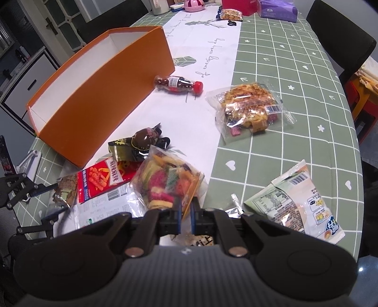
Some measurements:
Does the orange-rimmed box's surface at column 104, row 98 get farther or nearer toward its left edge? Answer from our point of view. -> Nearer
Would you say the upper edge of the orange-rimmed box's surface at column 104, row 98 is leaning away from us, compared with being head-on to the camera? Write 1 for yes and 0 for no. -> 0
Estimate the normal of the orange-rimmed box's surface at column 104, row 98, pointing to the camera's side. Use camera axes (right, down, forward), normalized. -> x=0.79, y=0.45, z=-0.42
